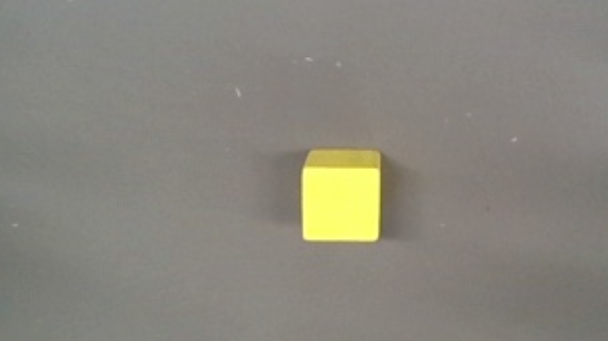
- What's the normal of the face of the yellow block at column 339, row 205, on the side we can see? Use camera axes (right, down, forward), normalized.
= x=-0.13, y=0.25, z=-0.96
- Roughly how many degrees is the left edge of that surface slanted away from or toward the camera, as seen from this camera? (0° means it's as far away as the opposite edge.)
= 5° away
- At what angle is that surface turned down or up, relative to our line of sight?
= 17° down
